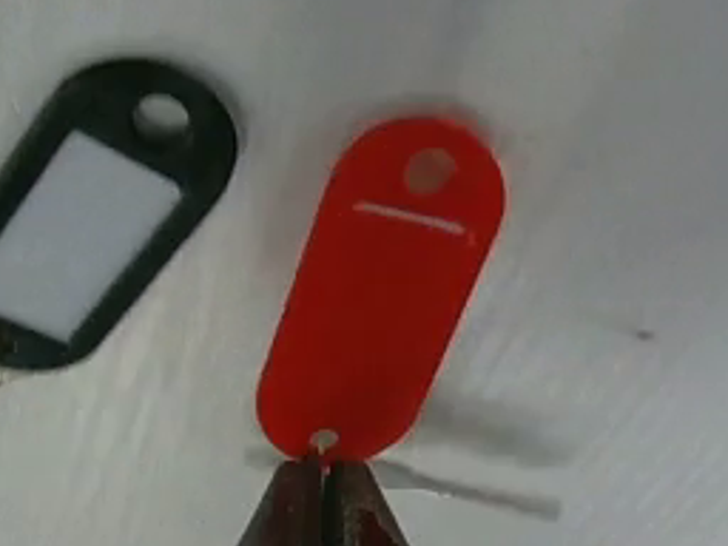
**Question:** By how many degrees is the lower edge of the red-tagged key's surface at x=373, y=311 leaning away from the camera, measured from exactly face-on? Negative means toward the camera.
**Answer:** 38

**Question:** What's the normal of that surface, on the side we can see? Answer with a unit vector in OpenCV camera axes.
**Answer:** (0.04, 0.58, -0.81)

